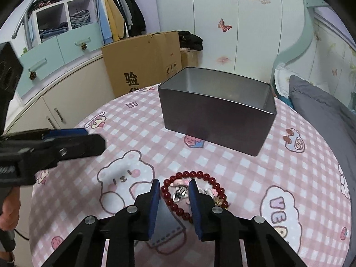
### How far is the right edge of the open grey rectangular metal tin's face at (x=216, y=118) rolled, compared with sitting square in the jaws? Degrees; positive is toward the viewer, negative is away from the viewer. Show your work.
Normal (right, down, forward): x=-0.45, y=0.63, z=-0.63
Line between the fingertips: x=1.00, y=0.00, z=0.03
Result: 28

